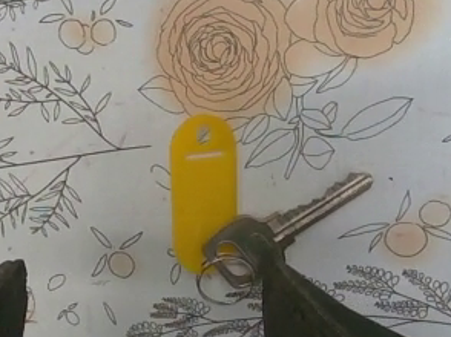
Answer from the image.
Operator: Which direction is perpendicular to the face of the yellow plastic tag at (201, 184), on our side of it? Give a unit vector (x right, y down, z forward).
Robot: x=-0.17, y=0.15, z=-0.97
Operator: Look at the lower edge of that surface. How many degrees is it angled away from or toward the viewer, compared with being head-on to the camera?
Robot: 10 degrees away
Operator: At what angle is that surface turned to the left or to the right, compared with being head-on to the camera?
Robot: 12 degrees left
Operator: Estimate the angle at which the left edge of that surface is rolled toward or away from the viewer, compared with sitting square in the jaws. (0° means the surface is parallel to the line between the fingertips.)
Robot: 17 degrees away
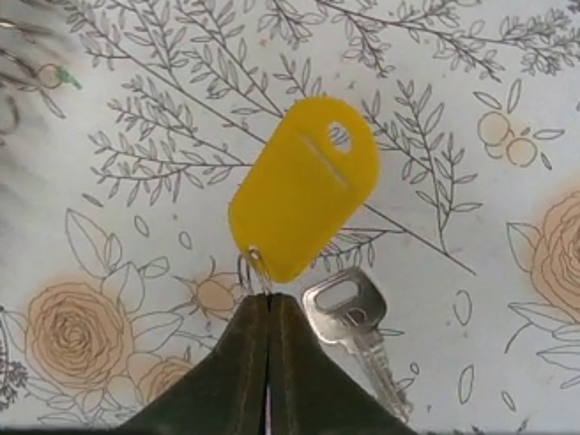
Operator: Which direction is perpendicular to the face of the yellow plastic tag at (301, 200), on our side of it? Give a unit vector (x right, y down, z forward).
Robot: x=-0.61, y=0.38, z=-0.70
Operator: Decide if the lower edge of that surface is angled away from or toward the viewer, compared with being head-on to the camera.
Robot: away
